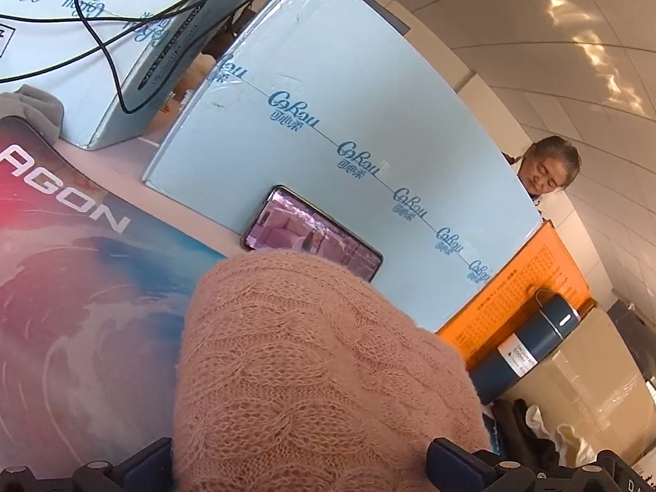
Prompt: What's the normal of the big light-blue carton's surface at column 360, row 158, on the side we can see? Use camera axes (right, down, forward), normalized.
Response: x=0.28, y=0.46, z=-0.84

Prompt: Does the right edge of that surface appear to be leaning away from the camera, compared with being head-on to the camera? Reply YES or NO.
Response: YES

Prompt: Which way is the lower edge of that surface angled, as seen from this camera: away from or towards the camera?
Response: away

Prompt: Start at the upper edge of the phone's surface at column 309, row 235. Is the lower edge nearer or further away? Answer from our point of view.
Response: further away

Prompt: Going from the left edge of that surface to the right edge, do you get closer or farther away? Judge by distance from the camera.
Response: farther away

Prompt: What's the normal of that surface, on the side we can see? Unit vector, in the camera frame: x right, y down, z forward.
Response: x=0.44, y=0.20, z=-0.88

